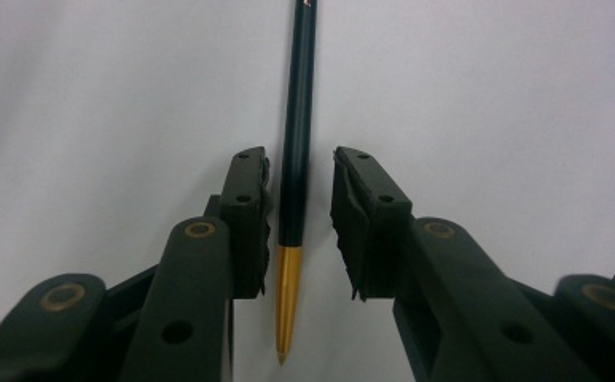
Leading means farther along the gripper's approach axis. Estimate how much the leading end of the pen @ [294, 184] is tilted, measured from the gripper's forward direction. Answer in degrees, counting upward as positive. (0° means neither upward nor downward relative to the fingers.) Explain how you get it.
Ends: upper [306, 0]; lower [282, 363]
Axis, lower to upper (right, down, forward): (0.07, -1.00, -0.04)
Fingers: (-0.08, -0.32, 0.94)
Result: 74

